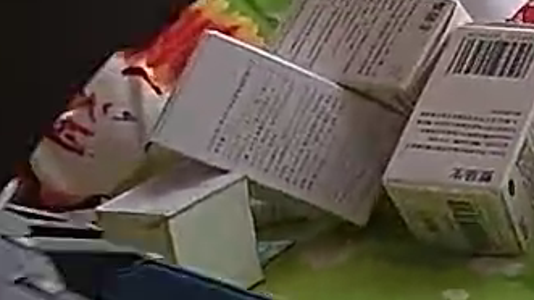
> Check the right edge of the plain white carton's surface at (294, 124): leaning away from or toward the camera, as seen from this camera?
Away from the camera
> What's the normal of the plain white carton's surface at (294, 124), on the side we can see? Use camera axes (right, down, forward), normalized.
(0.23, -0.11, -0.97)
